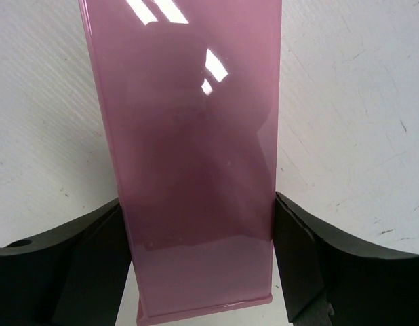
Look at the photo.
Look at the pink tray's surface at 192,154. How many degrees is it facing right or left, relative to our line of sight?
Right by 5 degrees.
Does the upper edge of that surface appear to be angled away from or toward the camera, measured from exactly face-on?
Toward.
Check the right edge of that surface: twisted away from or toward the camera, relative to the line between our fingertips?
Away.
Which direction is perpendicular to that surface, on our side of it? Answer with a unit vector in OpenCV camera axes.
[0.15, 0.34, -0.93]
